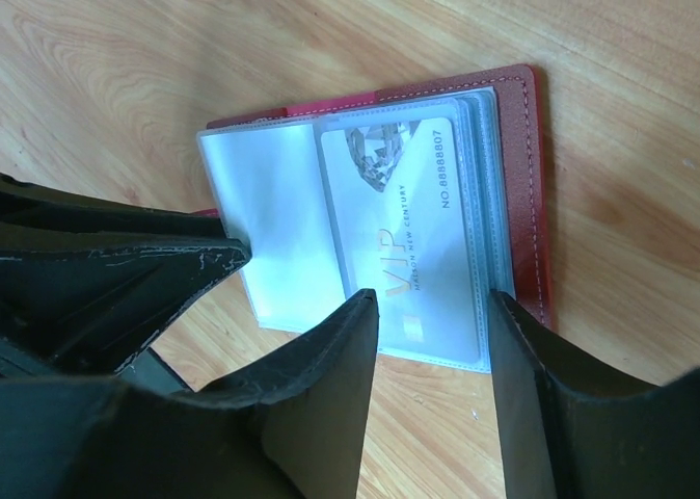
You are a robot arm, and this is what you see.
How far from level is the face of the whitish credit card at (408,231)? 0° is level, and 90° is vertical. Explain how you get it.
Normal (right, down, forward): (-0.65, 0.33, -0.68)
Up: (-0.64, 0.32, -0.70)
Result: 2 deg
